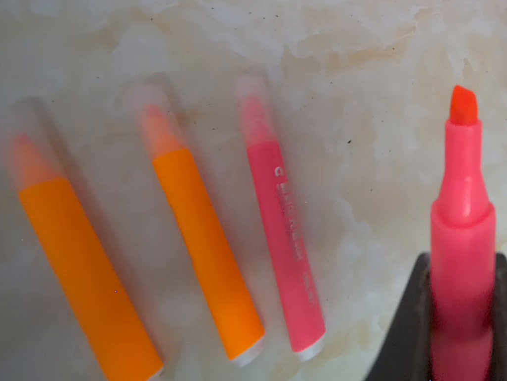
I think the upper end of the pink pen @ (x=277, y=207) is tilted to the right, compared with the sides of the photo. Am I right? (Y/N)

N

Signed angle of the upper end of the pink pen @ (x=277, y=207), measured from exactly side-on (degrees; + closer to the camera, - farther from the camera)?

-5

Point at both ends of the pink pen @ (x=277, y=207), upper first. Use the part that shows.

(x=244, y=73) and (x=314, y=356)

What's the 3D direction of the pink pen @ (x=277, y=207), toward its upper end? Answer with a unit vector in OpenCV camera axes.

[-0.28, -0.95, 0.14]

